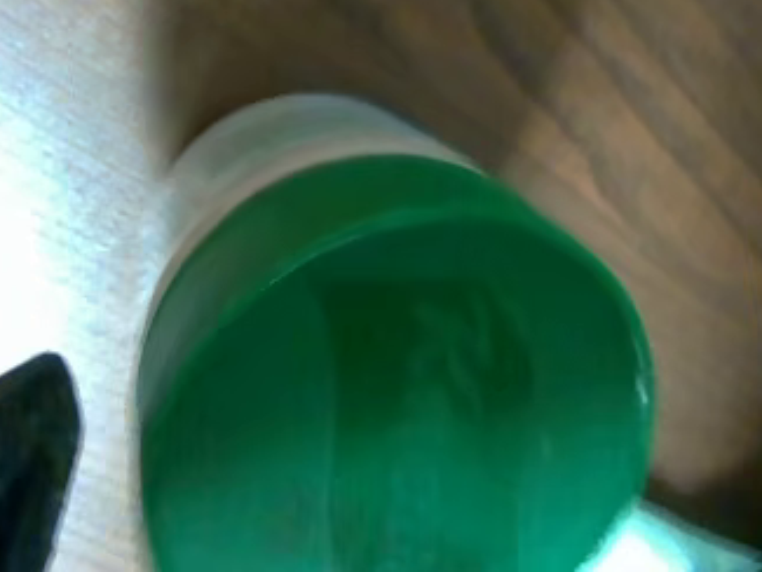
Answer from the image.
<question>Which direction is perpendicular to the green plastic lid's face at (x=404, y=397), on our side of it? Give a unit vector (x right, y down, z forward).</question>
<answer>[0.27, 0.34, -0.90]</answer>
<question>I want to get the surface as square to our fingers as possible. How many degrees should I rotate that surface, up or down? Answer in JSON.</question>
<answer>{"turn": "down", "degrees": 14}</answer>
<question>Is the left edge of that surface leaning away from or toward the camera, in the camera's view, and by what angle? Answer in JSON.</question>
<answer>{"direction": "toward", "degrees": 19}</answer>
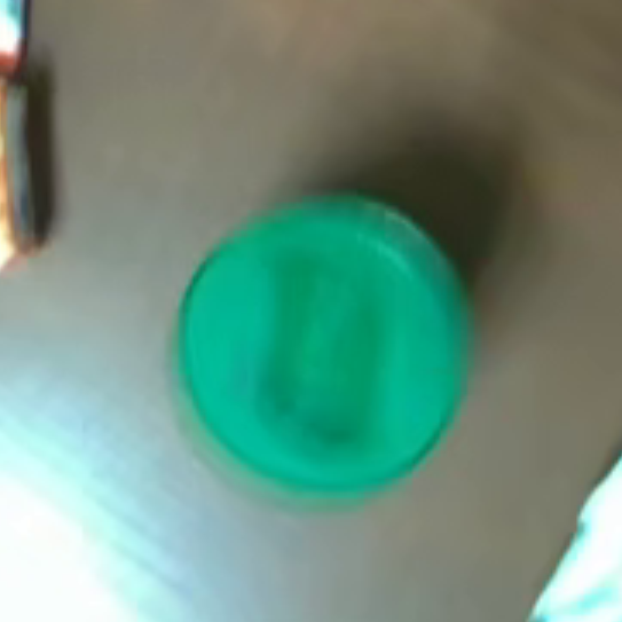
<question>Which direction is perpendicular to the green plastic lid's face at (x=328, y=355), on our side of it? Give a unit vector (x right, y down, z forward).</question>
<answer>[-0.05, -0.01, -1.00]</answer>
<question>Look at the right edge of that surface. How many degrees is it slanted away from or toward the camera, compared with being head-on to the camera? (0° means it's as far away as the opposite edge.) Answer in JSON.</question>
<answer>{"direction": "toward", "degrees": 2}</answer>
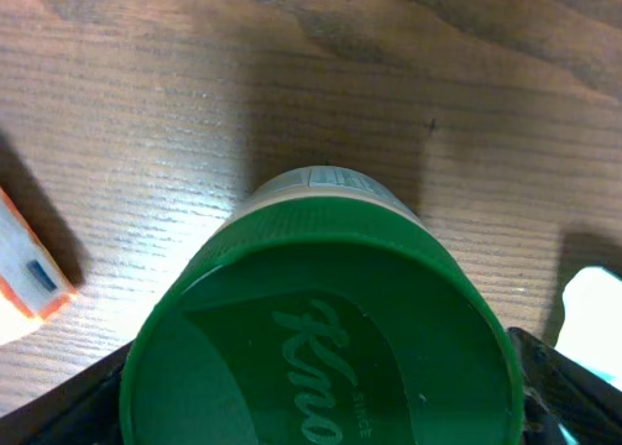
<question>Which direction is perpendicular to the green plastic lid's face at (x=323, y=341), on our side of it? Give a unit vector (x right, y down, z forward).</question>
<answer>[-0.04, 0.25, -0.97]</answer>
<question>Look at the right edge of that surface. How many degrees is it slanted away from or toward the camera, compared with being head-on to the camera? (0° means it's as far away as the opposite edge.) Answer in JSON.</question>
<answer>{"direction": "toward", "degrees": 1}</answer>
